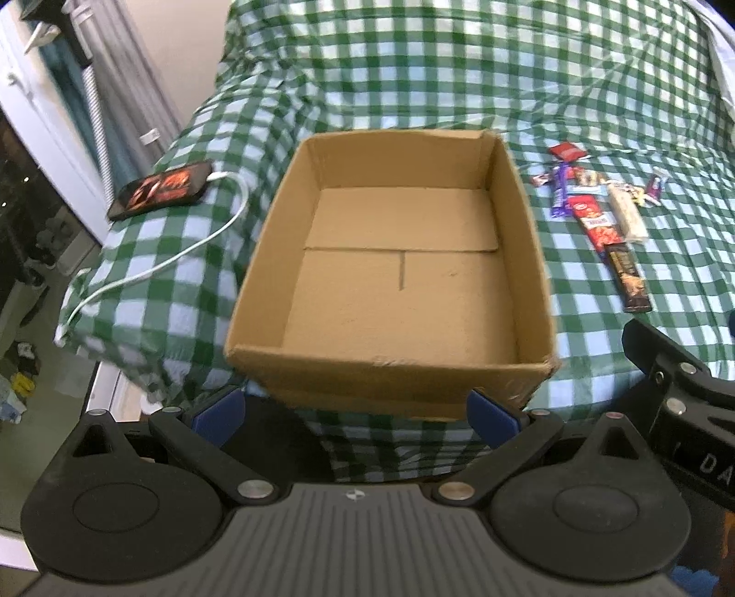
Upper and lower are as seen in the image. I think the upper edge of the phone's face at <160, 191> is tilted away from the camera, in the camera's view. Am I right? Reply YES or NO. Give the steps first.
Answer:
Normal (right, down, forward): x=-0.04, y=-0.54, z=-0.84
Result: YES
